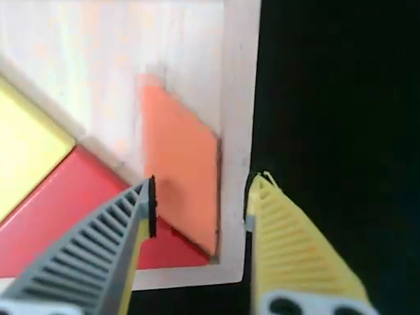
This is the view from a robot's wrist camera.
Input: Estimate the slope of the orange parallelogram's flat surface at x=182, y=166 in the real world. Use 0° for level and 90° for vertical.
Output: 3 degrees
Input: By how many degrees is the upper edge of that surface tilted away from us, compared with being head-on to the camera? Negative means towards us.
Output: -20
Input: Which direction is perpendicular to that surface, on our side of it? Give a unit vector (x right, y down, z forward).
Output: (0.15, 0.32, -0.94)
